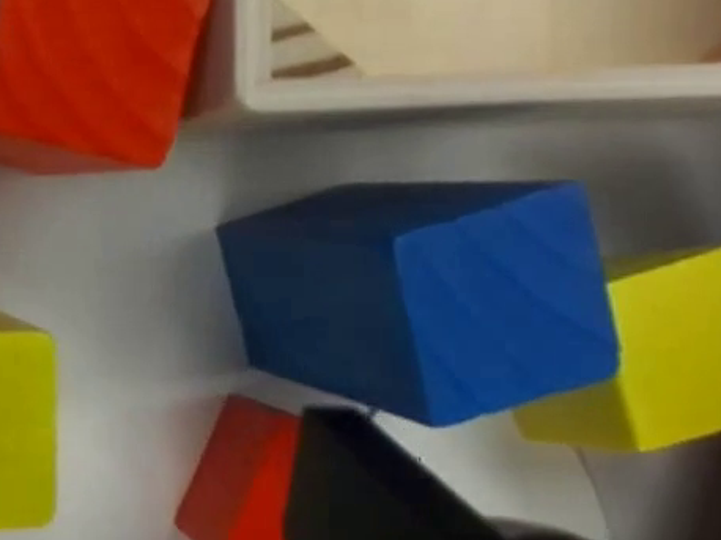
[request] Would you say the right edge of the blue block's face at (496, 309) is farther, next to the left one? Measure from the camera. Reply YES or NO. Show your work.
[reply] Normal (right, down, forward): x=0.46, y=0.02, z=-0.89
Result: YES
